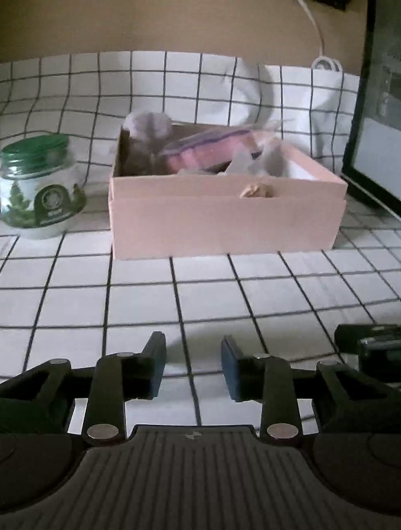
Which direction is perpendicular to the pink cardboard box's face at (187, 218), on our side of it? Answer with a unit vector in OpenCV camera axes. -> (0.17, 0.59, -0.79)
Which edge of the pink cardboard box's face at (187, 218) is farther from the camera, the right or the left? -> right
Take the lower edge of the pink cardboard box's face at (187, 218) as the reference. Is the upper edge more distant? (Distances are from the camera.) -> no
